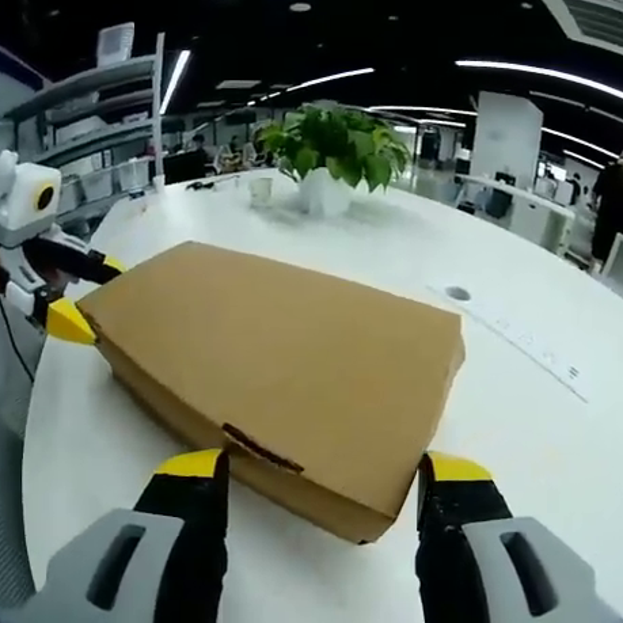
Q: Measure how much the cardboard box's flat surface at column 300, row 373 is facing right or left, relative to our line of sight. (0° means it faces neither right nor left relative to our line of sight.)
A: 3 degrees left
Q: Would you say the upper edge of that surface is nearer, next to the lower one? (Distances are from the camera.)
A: no
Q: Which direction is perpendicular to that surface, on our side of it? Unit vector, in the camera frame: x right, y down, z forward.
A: (-0.01, -0.83, -0.56)
